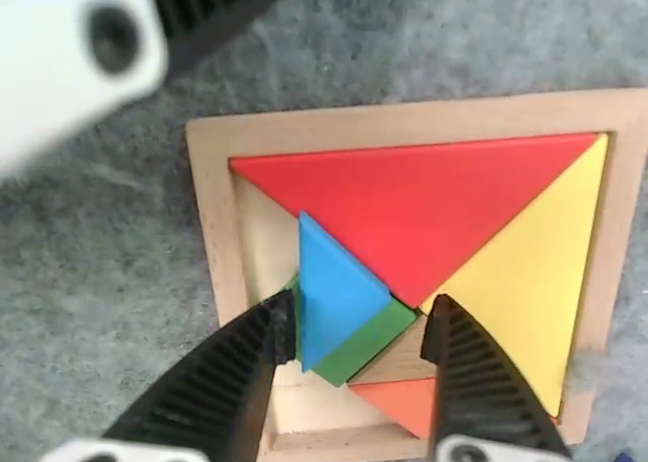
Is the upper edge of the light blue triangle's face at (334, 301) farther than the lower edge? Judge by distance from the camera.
no
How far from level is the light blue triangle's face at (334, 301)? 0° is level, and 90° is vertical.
5°
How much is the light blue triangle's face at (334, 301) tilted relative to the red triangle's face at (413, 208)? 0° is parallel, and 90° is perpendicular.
4°
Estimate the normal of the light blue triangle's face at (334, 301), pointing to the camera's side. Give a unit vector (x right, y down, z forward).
x=-0.01, y=0.33, z=-0.94
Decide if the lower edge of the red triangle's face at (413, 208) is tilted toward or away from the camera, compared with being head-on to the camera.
away
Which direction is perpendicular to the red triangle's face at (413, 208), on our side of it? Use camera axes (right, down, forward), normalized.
x=0.04, y=0.36, z=-0.93
